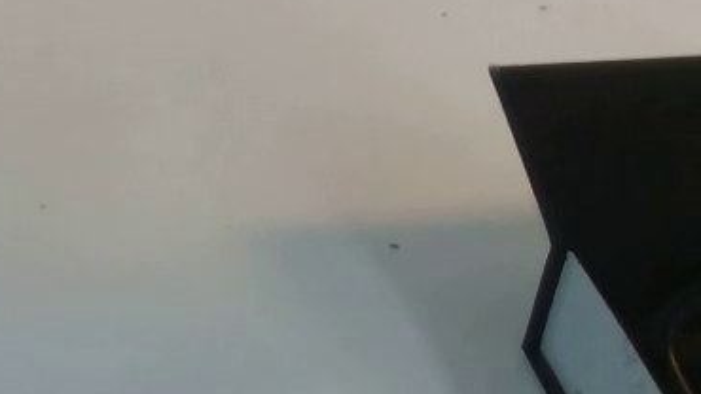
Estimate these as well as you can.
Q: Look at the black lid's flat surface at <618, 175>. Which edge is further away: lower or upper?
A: upper
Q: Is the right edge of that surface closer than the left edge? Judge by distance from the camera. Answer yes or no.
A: no
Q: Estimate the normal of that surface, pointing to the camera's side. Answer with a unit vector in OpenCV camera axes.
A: (0.14, -0.68, -0.72)
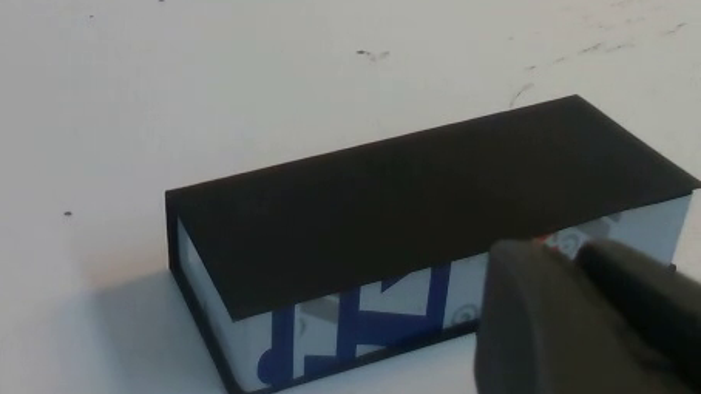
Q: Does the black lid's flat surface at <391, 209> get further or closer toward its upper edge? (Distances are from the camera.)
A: further
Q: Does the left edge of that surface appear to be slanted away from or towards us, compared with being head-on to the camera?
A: towards
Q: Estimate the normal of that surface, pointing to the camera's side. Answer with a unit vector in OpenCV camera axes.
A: (0.10, -0.77, -0.63)
